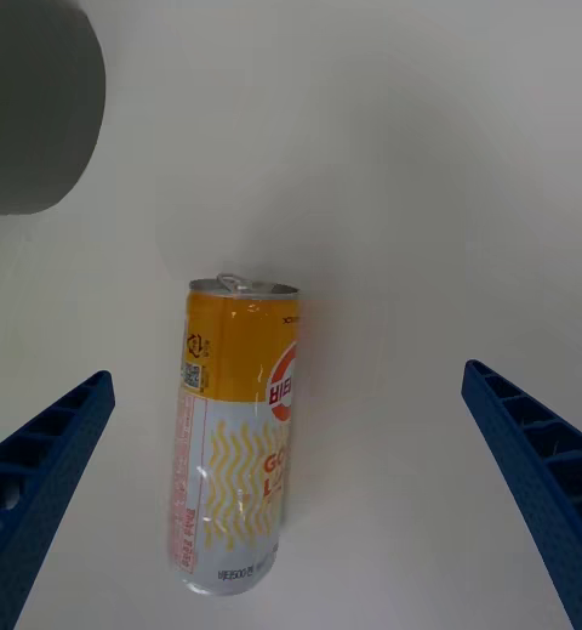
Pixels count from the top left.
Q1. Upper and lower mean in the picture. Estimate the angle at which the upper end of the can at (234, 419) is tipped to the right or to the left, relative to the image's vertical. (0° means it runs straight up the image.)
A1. right by 5°

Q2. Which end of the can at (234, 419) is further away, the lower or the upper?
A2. lower

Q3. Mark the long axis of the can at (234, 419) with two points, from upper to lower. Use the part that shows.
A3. (246, 276) and (219, 594)

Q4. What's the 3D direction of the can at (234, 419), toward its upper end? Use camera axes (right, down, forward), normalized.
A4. [0.09, -0.98, -0.17]

